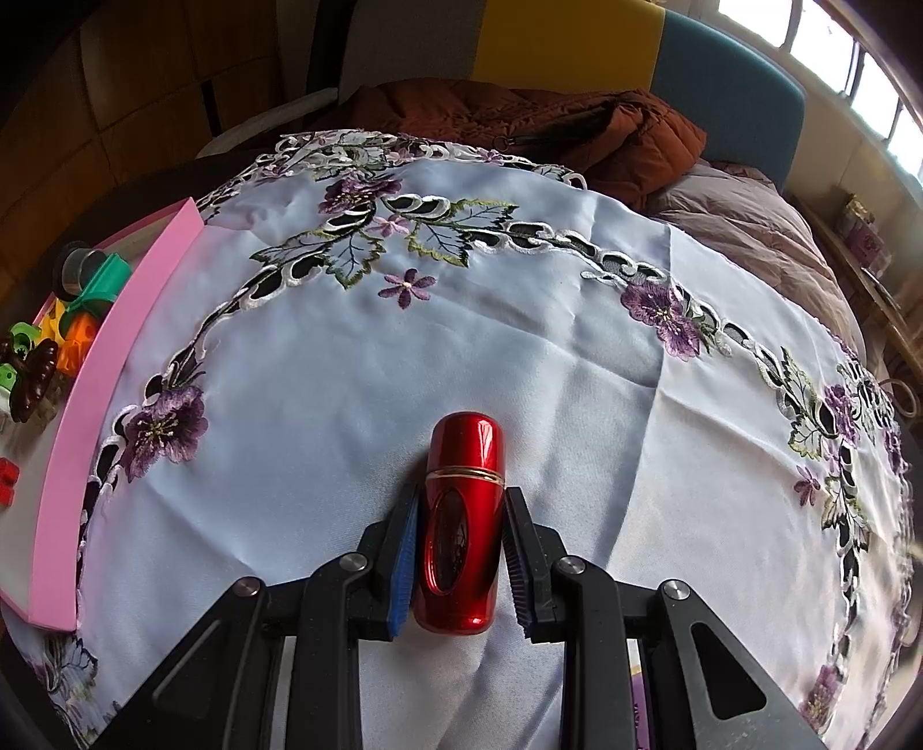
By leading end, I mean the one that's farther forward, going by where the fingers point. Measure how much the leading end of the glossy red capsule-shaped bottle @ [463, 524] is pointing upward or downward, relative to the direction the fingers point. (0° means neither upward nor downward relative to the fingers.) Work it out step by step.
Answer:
Ends: upper [471, 412]; lower [454, 635]
Axis, lower to upper (right, down, forward): [0.07, -0.90, 0.44]
Fingers: [-0.01, -0.18, 0.98]
Result: 54 degrees upward
